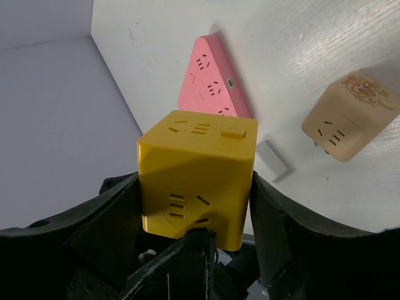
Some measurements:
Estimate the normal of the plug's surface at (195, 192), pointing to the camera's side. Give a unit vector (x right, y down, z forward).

[-0.23, 0.41, -0.88]

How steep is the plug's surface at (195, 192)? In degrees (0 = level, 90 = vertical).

39°

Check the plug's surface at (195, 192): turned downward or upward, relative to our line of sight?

Downward

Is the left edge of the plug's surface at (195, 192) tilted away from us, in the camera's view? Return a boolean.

True

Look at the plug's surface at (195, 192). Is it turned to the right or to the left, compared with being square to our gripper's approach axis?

To the left

